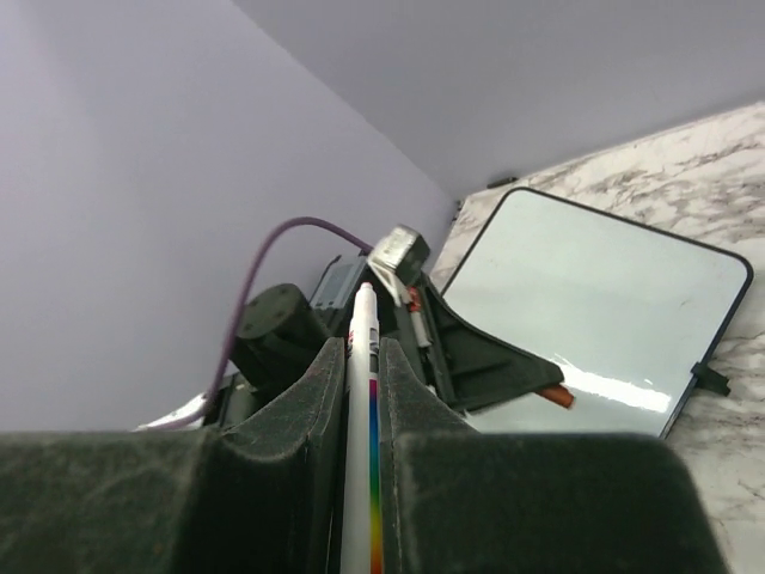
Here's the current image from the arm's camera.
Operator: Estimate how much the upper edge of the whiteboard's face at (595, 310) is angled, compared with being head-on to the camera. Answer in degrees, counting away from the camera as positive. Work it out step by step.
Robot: Normal (right, down, forward): (-0.41, -0.40, -0.82)
Result: 21
